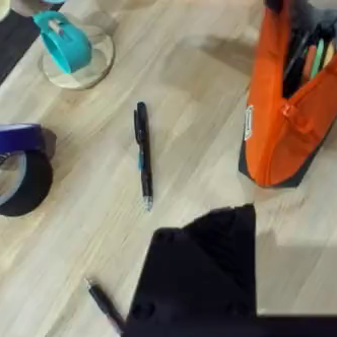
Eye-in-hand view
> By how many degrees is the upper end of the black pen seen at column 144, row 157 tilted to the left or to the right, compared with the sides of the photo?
5 deg to the left
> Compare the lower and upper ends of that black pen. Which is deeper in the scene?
The upper end
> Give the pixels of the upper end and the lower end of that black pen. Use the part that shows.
column 139, row 103 and column 149, row 210
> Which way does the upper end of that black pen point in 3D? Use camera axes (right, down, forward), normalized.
(-0.09, -0.94, 0.33)
